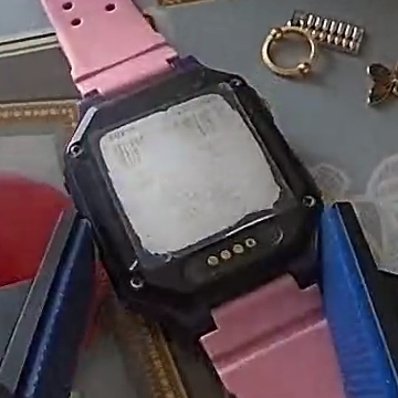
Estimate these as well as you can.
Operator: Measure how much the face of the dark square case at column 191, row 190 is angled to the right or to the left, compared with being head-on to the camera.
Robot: left by 5 degrees
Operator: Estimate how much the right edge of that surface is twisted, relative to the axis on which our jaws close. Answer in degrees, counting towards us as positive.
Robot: 3
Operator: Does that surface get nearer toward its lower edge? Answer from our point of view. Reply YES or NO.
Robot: YES
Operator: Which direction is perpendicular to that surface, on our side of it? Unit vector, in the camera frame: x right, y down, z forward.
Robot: [-0.07, -0.41, -0.91]
